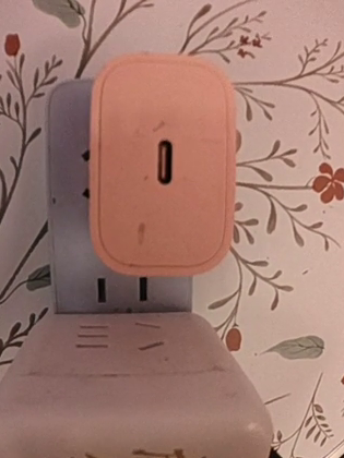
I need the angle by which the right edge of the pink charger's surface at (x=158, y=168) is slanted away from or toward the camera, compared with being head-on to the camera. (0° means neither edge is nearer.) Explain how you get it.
Normal (right, down, forward): x=0.16, y=0.12, z=-0.98
Result: 7 deg away.
